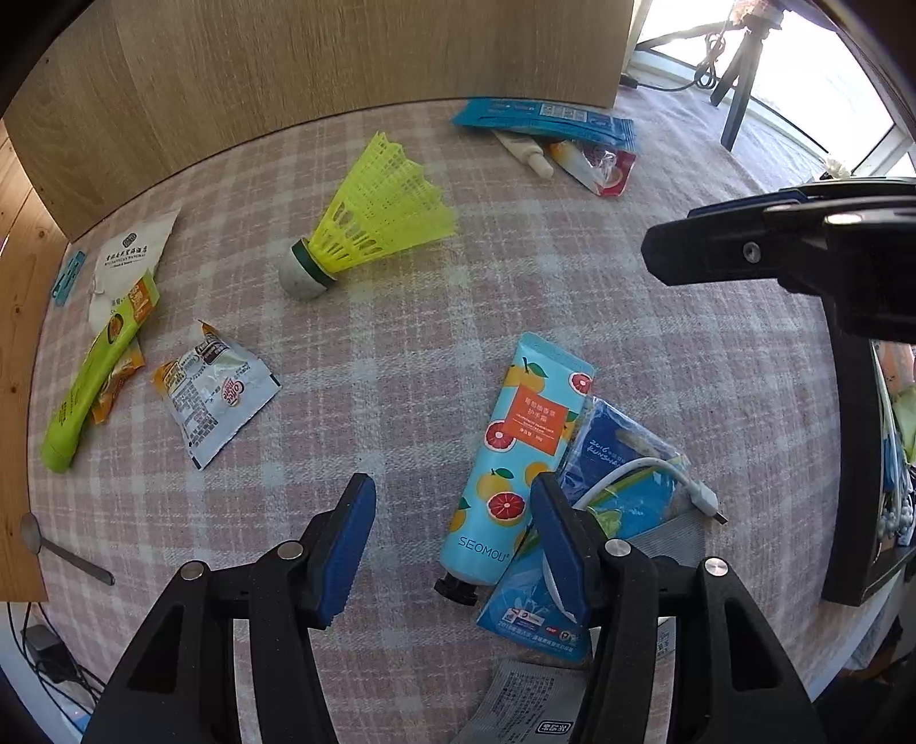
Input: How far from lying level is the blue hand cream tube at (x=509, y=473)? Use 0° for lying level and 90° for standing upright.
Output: 5 degrees
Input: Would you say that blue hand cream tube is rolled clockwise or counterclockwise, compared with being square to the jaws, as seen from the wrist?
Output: clockwise
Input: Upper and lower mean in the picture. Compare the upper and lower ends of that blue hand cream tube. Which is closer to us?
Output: lower
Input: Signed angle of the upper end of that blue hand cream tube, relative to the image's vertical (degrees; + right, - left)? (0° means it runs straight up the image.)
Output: 23
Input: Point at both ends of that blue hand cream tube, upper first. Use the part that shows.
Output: (x=559, y=343) and (x=451, y=599)
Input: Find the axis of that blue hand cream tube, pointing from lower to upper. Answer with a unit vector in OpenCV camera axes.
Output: (0.41, -0.84, 0.35)
